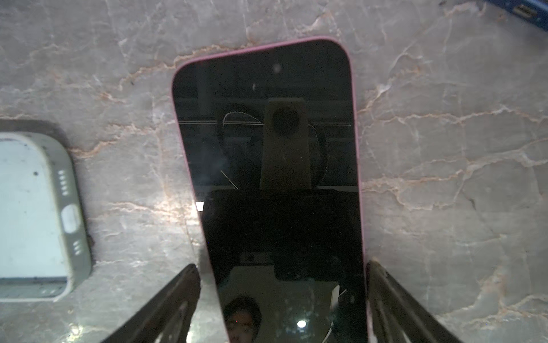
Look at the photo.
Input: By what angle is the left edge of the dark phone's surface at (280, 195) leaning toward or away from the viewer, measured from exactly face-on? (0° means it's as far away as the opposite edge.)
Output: Away by 1°.
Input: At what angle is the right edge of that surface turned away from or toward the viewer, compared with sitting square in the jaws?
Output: Toward by 2°.
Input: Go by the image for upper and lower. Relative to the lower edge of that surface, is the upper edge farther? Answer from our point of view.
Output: No.
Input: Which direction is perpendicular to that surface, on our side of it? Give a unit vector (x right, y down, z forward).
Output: x=-0.06, y=0.14, z=-0.99
